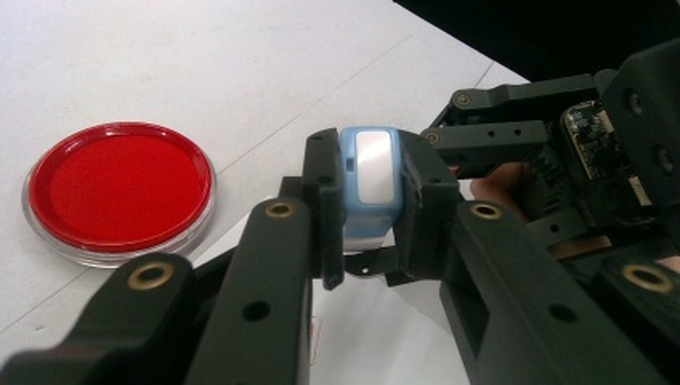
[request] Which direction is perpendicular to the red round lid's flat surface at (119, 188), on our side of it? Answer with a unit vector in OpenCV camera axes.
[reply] [0.30, -0.58, -0.76]
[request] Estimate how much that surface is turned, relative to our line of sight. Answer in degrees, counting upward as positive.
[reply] 36
